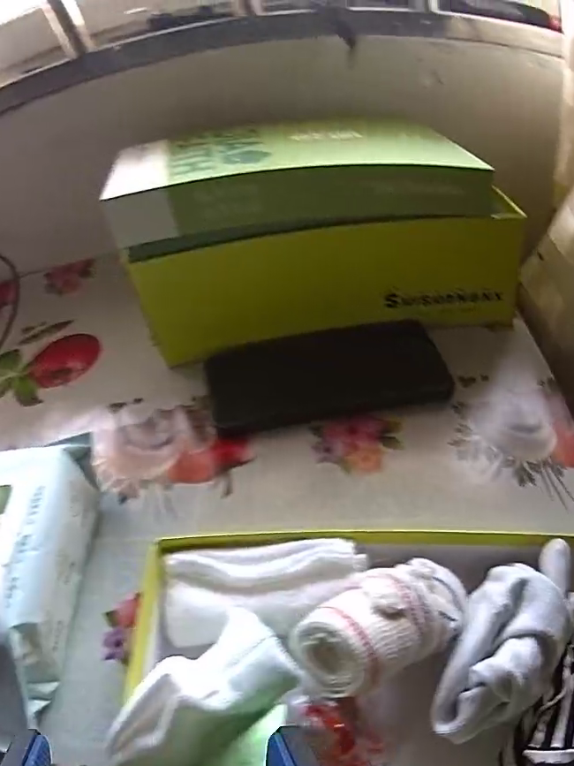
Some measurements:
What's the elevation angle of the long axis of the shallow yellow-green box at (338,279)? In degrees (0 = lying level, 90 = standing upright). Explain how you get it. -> Ends: right (535,269); left (142,317)
Axis, left to right (right, down, forward): x=0.98, y=-0.18, z=0.02
Up: x=-0.11, y=-0.71, z=-0.70
Result: 0°
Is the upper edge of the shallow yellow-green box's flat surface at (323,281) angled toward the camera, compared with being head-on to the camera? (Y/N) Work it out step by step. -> Normal (right, down, forward): x=0.14, y=0.68, z=-0.72
Result: Y
